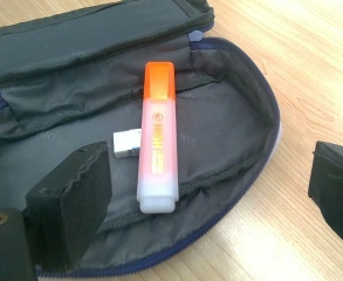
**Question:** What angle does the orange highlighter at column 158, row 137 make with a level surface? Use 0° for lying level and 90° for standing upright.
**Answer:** 2°

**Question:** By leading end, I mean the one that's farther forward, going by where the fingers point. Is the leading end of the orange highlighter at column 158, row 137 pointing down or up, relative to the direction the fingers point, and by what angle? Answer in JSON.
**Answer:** {"direction": "up", "degrees": 41}

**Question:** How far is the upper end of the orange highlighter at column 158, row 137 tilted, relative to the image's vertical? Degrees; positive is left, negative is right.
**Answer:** -2

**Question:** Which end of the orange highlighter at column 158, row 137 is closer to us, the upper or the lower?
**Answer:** lower

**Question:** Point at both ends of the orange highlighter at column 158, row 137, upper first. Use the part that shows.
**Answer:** column 160, row 62 and column 156, row 212

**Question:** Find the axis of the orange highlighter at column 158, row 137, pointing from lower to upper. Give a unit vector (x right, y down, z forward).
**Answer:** [0.00, -0.86, 0.52]

